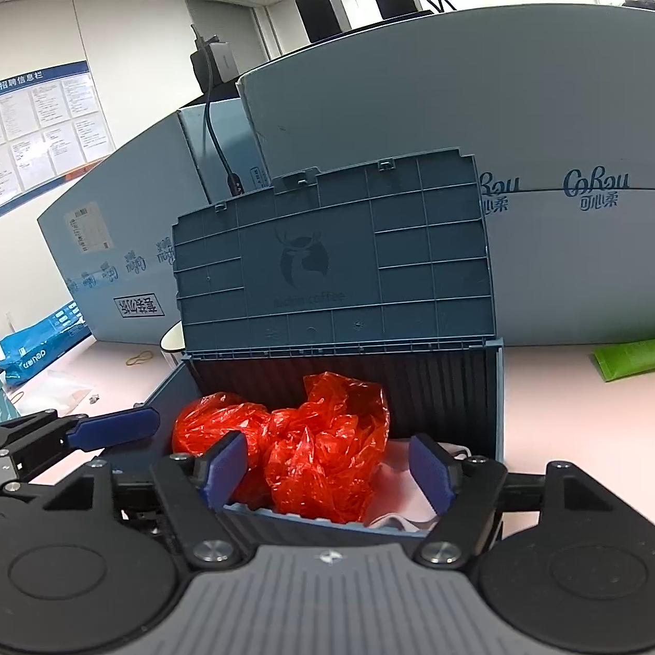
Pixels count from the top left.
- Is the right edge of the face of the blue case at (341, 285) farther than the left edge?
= No.
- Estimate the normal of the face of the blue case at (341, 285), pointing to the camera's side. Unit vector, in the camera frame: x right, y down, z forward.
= [-0.41, 0.11, -0.90]
